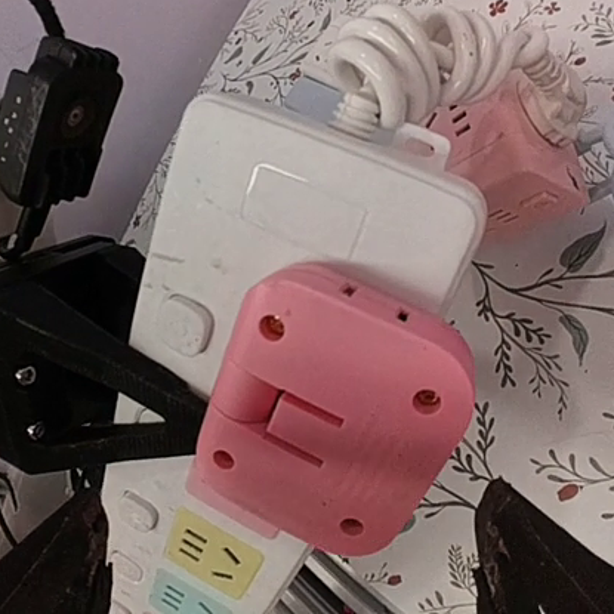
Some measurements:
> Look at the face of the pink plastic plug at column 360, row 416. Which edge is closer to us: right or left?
right
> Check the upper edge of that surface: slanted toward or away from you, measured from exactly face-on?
toward
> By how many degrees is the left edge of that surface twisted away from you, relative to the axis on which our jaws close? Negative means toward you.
22
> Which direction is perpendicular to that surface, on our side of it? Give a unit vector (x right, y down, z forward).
[-0.34, 0.26, -0.90]
